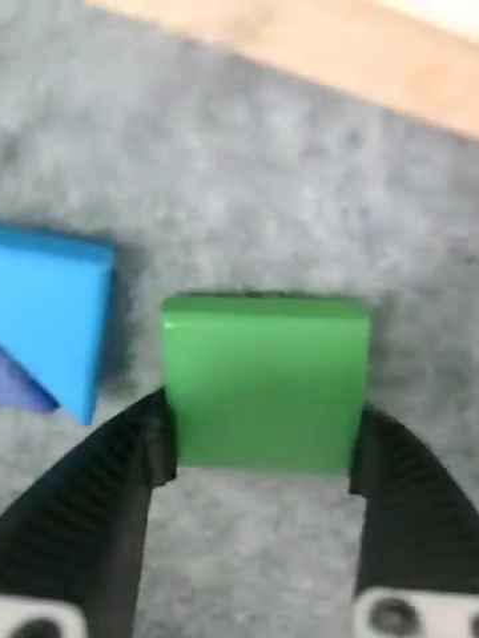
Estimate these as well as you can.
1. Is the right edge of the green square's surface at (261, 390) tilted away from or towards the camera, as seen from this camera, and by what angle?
Towards the camera by 5 degrees
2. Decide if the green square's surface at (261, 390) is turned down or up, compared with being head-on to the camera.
Down
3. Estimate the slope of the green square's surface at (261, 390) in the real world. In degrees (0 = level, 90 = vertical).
2 degrees
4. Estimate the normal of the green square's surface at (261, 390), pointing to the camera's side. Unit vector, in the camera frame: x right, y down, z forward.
(-0.10, 0.52, -0.85)
